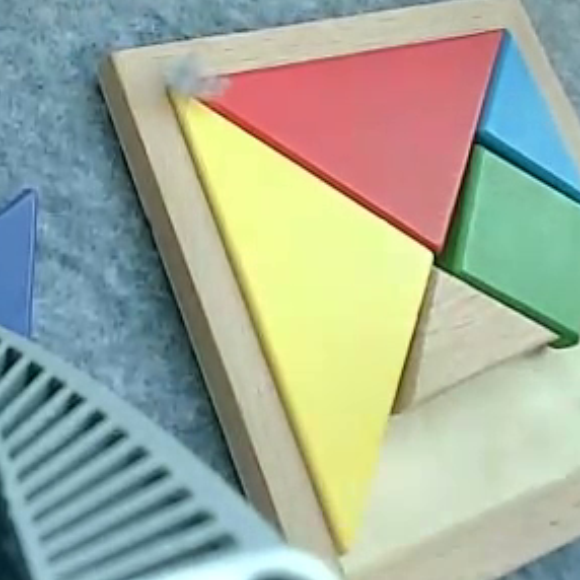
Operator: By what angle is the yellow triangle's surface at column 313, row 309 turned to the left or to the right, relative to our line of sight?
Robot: 34 degrees to the right
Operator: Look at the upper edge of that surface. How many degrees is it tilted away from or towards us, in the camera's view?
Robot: 14 degrees away from us
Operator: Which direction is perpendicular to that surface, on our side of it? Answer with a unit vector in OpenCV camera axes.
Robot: x=0.53, y=-0.22, z=-0.82
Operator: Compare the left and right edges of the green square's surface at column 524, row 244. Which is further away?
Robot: the right edge
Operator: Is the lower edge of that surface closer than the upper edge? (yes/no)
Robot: yes
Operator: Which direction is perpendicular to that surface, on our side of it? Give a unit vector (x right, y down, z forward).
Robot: x=0.56, y=-0.25, z=-0.79
